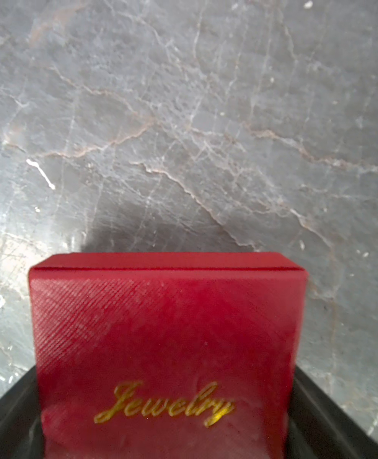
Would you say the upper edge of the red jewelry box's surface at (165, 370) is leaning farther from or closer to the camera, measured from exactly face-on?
closer

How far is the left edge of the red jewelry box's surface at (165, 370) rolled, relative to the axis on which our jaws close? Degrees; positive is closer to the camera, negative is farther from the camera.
0

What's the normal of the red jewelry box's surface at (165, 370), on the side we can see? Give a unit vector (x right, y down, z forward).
x=0.09, y=0.16, z=-0.98

